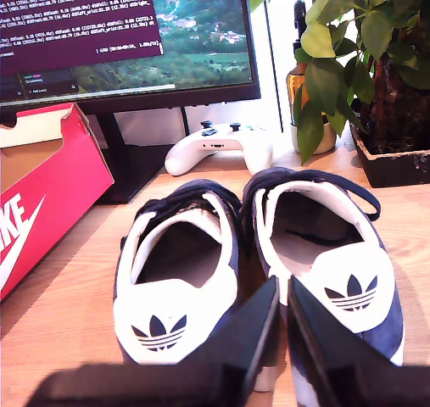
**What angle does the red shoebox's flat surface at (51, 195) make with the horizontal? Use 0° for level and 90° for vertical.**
90 degrees.

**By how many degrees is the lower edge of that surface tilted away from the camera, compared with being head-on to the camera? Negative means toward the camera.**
-8

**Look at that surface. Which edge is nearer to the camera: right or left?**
Left.

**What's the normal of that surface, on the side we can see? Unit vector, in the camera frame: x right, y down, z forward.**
x=0.95, y=-0.08, z=-0.29

